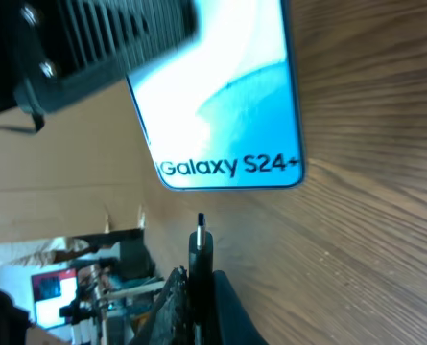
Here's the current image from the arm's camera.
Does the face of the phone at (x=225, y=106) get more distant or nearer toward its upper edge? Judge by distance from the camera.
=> Nearer
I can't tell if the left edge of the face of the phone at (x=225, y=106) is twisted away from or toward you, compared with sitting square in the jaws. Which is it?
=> Away
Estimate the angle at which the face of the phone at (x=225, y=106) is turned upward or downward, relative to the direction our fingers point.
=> 7 degrees down
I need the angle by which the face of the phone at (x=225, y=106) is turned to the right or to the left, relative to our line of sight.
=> 17 degrees left
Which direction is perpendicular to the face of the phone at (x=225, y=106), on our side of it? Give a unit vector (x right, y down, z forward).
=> [-0.31, 0.50, -0.81]
